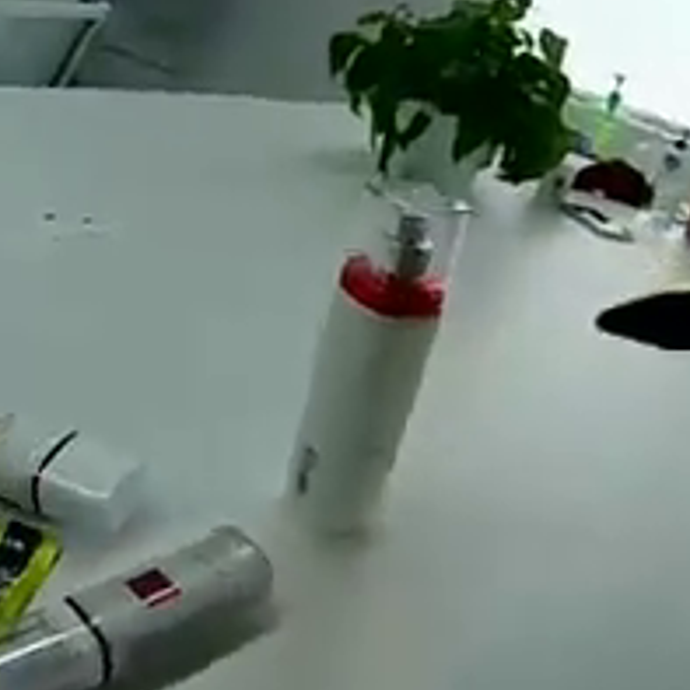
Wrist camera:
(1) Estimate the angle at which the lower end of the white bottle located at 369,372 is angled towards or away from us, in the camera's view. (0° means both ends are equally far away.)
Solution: away from us by 26 degrees
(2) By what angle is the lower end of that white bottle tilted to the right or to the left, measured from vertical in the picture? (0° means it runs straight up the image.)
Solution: to the left by 15 degrees
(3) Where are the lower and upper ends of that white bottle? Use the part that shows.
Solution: 324,531 and 412,212
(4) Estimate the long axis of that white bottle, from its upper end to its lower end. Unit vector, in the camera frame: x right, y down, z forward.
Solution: [-0.23, 0.89, 0.39]
